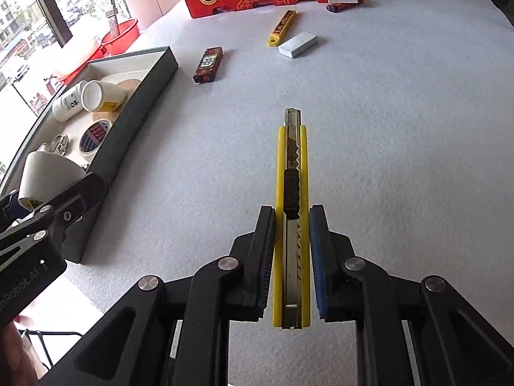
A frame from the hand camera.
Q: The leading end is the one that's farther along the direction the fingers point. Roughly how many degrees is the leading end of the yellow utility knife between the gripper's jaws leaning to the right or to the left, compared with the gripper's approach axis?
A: 1 degree to the left
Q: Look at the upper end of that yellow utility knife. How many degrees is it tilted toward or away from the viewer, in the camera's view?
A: 27 degrees away from the viewer
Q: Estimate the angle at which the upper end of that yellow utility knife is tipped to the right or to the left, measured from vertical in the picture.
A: 1 degree to the left
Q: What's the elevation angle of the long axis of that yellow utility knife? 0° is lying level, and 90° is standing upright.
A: 2 degrees
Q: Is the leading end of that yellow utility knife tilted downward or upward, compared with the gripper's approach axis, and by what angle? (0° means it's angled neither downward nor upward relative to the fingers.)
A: 37 degrees upward
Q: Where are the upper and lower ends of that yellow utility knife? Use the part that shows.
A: x=291, y=108 and x=294, y=328
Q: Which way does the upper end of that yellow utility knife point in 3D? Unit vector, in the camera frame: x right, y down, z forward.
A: [0.06, -0.88, 0.47]
